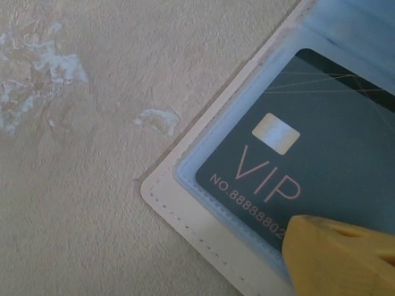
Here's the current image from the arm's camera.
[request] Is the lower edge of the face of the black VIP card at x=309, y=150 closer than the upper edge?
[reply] yep
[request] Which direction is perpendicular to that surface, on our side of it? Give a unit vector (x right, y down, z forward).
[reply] (-0.07, -0.20, -0.98)
